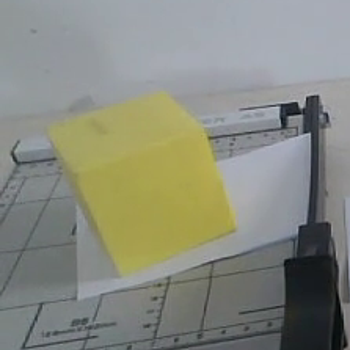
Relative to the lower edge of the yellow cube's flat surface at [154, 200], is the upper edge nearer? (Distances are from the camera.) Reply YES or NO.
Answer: YES
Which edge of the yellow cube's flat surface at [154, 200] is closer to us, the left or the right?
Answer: The left edge
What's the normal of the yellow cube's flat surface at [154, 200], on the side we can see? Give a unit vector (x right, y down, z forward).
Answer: x=0.30, y=0.38, z=-0.88
